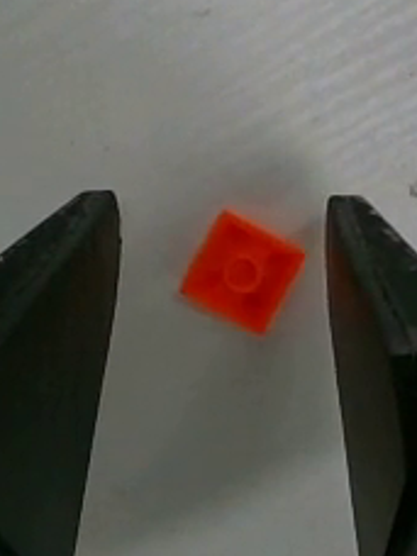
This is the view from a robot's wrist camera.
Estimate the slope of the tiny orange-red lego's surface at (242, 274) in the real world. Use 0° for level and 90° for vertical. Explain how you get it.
Normal (right, down, forward): [0.04, 0.15, -0.99]
Up: [-0.01, 0.21, -0.98]
Result: 5°
